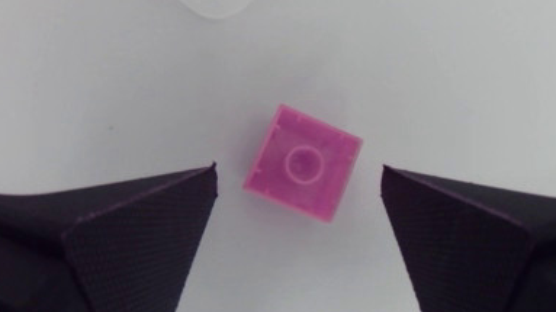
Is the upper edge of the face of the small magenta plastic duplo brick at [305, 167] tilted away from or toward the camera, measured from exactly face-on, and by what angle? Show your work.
Normal (right, down, forward): x=-0.03, y=-0.11, z=-0.99
Result: away from the camera by 4 degrees

